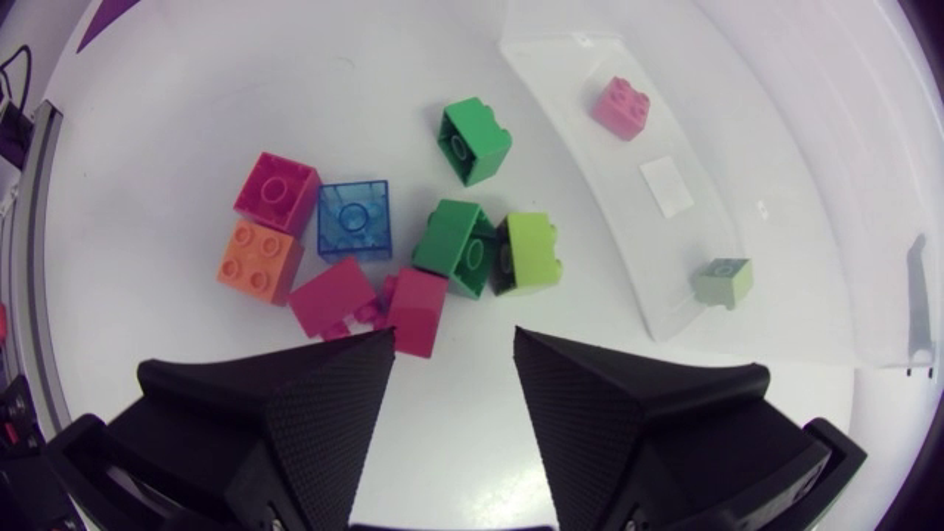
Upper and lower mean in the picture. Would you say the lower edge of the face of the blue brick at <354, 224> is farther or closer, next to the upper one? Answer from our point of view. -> closer
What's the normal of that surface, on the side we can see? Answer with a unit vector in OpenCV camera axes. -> x=0.14, y=-0.20, z=-0.97
